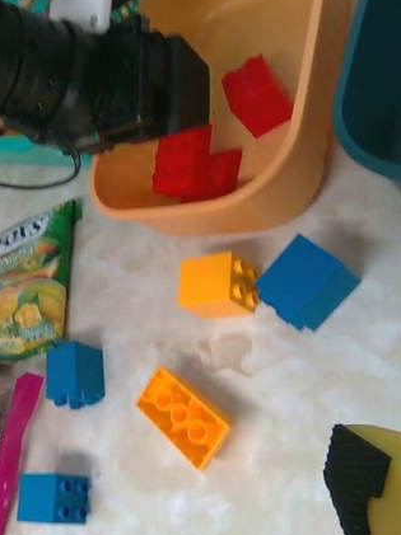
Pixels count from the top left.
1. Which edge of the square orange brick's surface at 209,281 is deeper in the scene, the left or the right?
the left edge
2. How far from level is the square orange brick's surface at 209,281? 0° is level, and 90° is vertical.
1°
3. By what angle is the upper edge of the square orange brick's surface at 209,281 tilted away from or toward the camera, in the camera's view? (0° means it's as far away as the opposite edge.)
away from the camera by 23°
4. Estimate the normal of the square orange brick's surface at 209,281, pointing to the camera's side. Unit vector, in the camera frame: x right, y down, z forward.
[-0.55, -0.35, -0.76]
